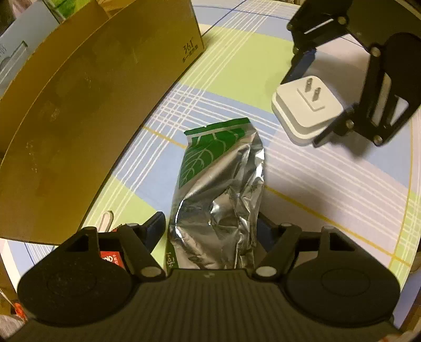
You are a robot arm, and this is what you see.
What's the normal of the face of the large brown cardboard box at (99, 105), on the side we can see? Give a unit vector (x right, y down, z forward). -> (0.84, 0.45, -0.29)
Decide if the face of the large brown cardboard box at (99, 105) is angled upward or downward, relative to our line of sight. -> Downward
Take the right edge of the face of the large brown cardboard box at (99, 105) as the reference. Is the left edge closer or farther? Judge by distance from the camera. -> Closer
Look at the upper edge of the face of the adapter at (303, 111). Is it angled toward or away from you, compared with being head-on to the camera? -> Away from me
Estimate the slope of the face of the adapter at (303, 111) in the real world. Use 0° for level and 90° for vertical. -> 5°
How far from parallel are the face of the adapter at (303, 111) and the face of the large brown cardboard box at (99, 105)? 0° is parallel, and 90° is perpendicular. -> 83°
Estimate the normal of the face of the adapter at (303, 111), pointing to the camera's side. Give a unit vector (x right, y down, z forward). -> (-0.29, -0.31, -0.91)
